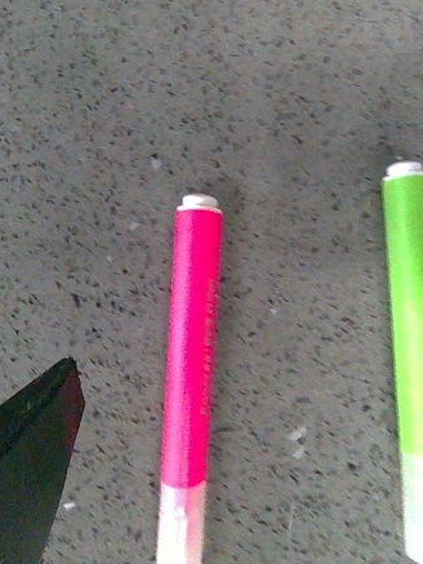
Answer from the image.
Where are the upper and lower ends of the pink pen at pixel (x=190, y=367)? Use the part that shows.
(x=201, y=195) and (x=177, y=563)
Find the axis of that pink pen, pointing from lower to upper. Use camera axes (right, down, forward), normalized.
(0.06, -1.00, 0.02)
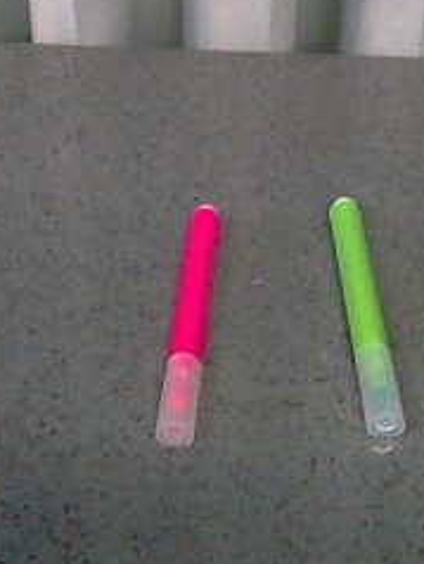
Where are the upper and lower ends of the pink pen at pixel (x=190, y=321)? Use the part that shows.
(x=206, y=204) and (x=174, y=446)
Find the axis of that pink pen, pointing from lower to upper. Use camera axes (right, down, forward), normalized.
(0.09, -0.72, 0.69)
